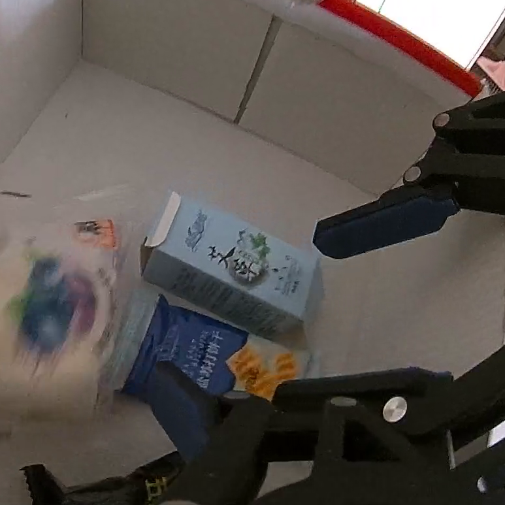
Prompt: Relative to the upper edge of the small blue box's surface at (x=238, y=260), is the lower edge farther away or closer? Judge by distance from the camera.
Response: Closer

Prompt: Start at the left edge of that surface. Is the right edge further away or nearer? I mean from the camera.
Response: Further away

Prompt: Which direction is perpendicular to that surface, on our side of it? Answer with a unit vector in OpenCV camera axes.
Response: x=0.33, y=-0.39, z=-0.86

